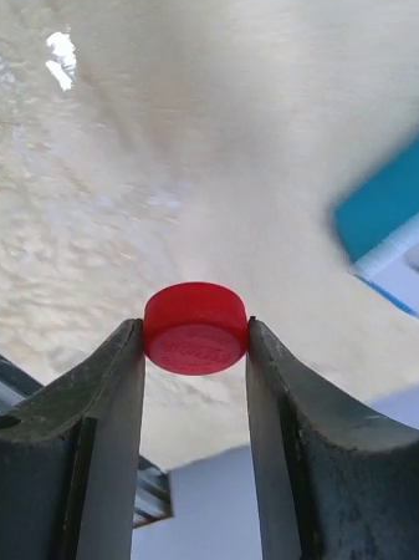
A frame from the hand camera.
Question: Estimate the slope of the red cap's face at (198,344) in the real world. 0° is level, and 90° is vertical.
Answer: 6 degrees

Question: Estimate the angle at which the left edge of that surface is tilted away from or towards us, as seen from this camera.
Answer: Towards by 3 degrees

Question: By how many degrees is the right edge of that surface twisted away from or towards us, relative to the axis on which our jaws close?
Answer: Away by 2 degrees

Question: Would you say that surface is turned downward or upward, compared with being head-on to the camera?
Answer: Down

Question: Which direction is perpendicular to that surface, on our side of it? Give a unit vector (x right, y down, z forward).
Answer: [0.04, 0.71, -0.70]

